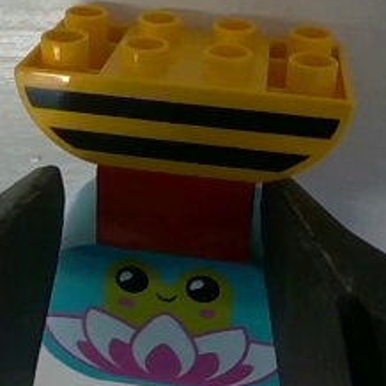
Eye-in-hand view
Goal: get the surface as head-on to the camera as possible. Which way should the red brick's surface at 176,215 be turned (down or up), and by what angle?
Turn it 29 degrees up
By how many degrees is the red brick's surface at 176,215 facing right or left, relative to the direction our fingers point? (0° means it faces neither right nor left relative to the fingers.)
10 degrees left
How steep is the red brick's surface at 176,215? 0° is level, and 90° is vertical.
4 degrees
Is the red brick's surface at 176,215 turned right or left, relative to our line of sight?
Left
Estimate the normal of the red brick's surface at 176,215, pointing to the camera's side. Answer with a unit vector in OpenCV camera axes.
x=-0.15, y=0.46, z=-0.88
